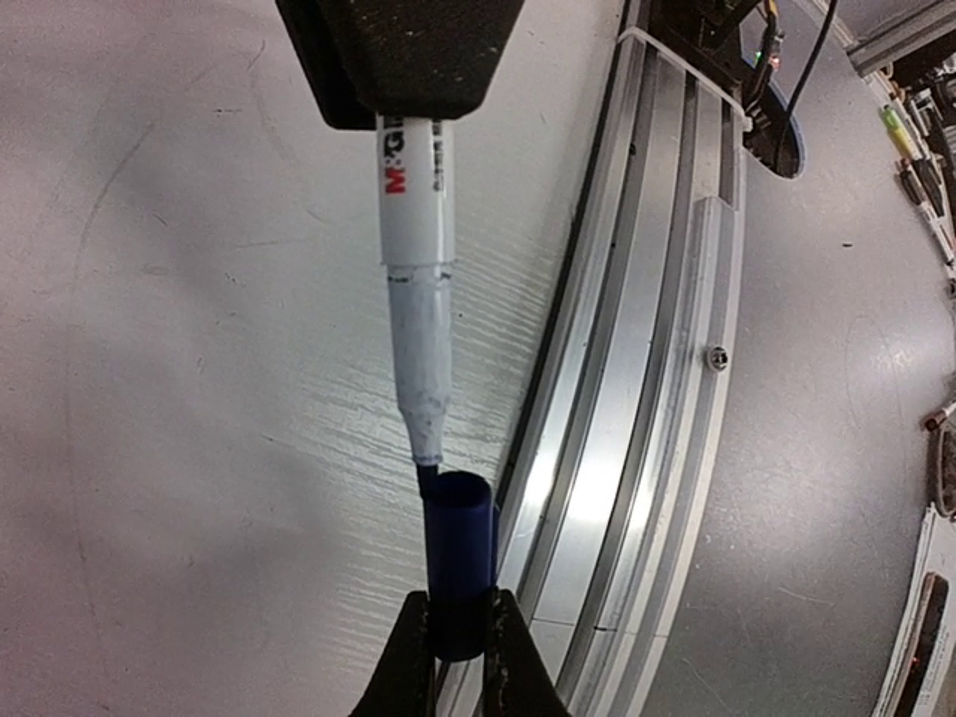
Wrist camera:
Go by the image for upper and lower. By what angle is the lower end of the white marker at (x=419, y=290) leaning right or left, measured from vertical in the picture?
right by 1°
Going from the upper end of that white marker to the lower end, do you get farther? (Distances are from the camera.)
yes
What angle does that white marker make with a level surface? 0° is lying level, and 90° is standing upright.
25°
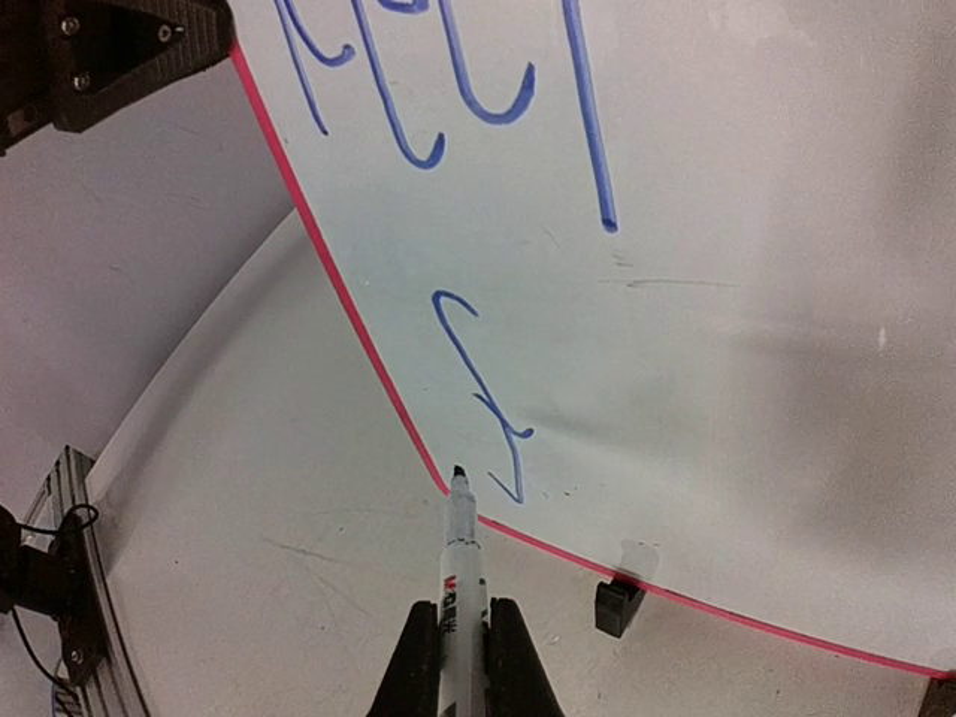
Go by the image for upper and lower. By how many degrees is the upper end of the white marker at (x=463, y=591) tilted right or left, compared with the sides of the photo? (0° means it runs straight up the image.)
right by 1°
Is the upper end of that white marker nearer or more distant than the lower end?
more distant
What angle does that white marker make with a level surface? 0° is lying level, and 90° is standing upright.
35°
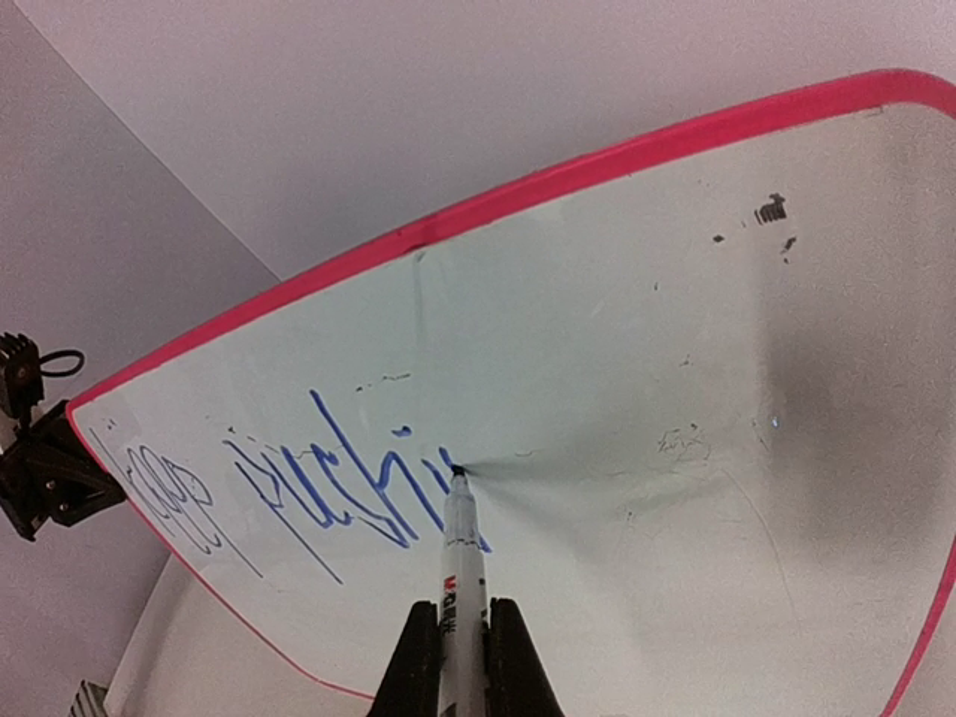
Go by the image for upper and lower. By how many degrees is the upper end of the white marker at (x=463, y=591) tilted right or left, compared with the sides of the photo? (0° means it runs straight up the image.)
0°
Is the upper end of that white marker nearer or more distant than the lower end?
more distant
